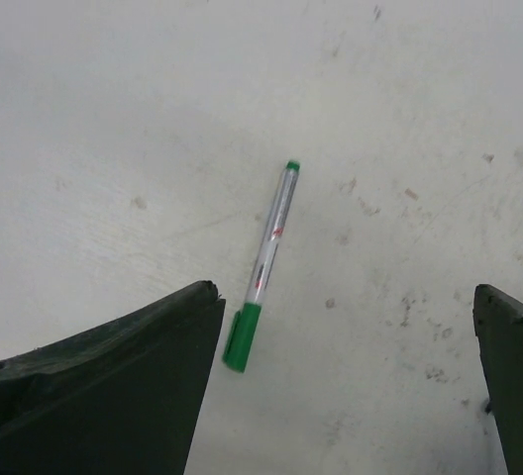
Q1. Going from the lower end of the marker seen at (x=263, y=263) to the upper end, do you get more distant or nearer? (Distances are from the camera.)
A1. more distant

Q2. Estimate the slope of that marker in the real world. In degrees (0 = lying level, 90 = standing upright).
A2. 1 deg

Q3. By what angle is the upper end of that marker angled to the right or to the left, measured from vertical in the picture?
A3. to the right by 17 deg

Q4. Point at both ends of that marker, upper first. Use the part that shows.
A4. (x=294, y=161) and (x=232, y=370)

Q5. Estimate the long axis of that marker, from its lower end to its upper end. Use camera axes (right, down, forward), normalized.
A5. x=0.28, y=-0.93, z=0.25

